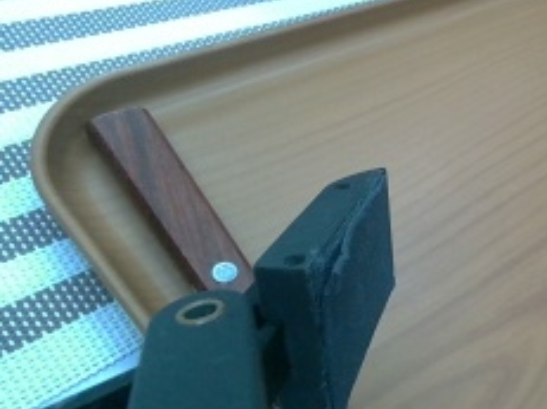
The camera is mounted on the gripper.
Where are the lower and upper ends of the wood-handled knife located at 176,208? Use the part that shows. 235,295 and 112,110
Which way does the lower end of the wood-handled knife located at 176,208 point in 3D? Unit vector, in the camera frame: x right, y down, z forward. [0.50, 0.76, -0.42]
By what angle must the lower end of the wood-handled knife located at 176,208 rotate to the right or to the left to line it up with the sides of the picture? Turn it to the left by 34 deg.
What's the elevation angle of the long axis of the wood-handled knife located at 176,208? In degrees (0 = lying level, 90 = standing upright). 1 deg.
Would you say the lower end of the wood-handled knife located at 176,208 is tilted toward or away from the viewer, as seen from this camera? Toward the viewer.
